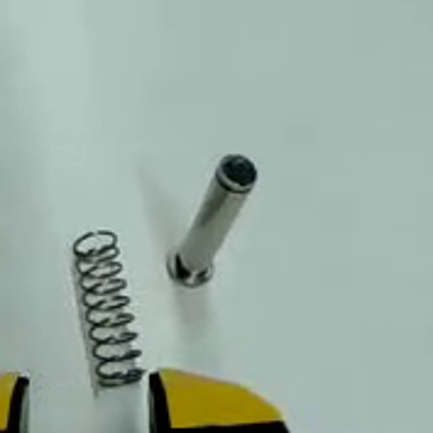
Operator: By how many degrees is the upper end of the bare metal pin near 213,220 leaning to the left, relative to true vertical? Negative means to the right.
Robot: 0
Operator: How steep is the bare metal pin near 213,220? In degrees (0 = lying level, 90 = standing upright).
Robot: 90 deg
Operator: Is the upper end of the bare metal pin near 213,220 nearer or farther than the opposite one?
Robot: nearer
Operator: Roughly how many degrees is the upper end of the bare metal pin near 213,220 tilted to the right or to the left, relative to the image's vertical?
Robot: 26 deg right
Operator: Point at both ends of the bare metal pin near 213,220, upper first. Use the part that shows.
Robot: 243,156 and 181,283
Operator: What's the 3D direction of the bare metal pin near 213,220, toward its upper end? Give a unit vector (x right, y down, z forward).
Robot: x=0.27, y=-0.55, z=-0.79
